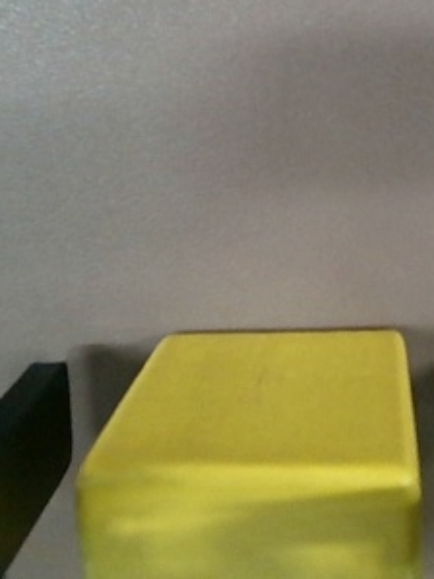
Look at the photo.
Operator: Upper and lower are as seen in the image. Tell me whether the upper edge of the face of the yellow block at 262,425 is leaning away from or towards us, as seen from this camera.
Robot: away from us
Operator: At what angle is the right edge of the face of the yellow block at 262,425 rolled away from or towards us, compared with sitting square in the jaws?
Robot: towards us by 1 deg
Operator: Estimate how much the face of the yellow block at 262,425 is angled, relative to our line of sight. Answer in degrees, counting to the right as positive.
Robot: -8
